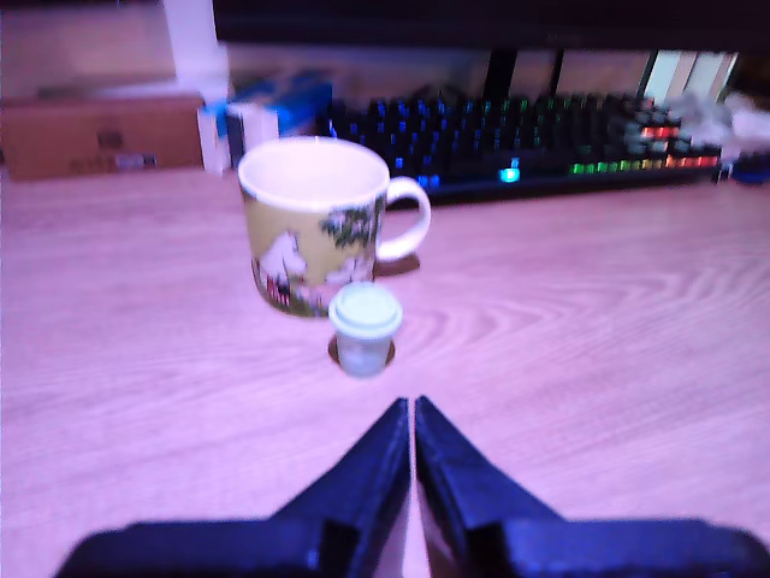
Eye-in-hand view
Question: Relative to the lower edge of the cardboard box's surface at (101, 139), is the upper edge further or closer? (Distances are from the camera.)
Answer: Closer

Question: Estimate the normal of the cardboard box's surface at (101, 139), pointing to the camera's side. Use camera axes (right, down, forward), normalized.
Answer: x=0.35, y=0.58, z=-0.74

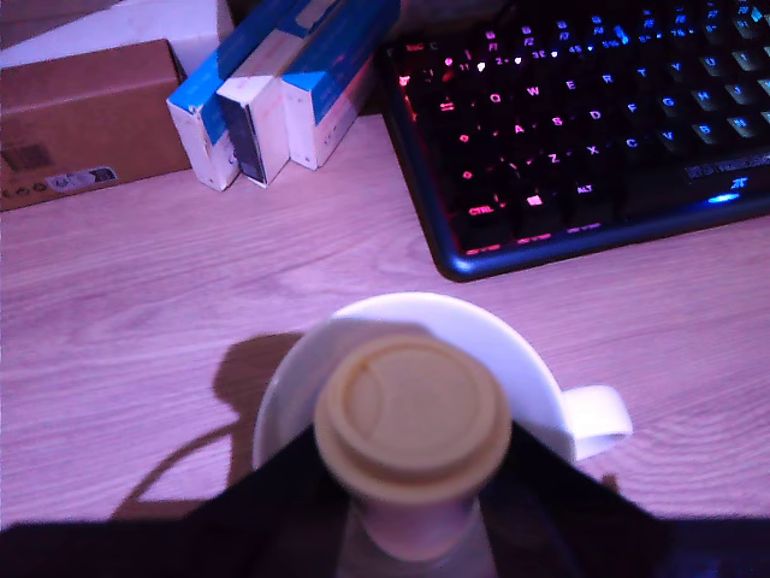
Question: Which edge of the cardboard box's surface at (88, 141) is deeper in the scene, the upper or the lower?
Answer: The lower edge

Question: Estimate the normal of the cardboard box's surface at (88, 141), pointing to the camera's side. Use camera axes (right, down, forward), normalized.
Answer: x=0.32, y=0.81, z=-0.48

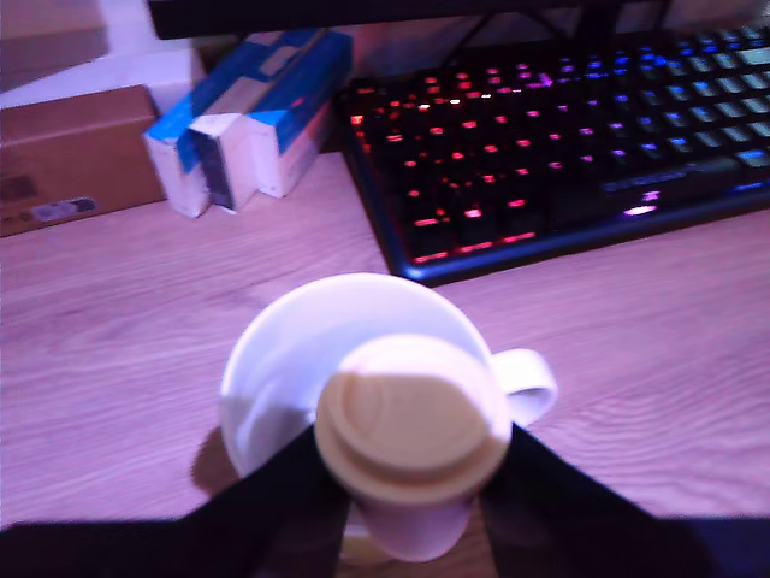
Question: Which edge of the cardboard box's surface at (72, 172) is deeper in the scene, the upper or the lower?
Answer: The lower edge

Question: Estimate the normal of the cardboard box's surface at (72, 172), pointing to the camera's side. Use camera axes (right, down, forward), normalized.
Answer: x=0.37, y=0.74, z=-0.56

